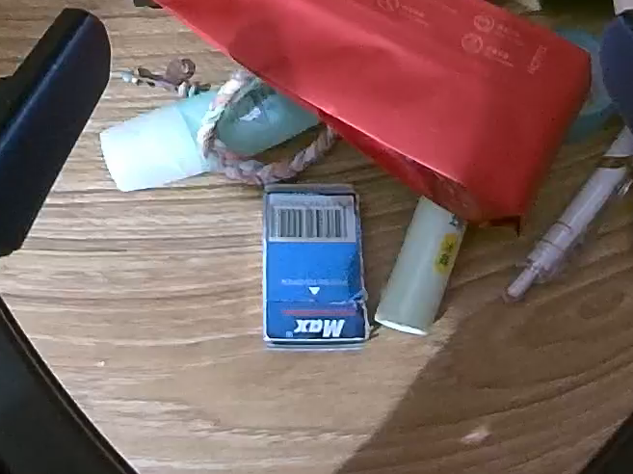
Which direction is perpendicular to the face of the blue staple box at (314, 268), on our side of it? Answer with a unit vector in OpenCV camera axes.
x=0.03, y=-0.25, z=-0.97

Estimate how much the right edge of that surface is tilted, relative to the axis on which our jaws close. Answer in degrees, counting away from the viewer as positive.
4

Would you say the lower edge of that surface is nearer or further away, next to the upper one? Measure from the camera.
Nearer.

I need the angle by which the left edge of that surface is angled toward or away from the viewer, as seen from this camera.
2° toward the viewer.

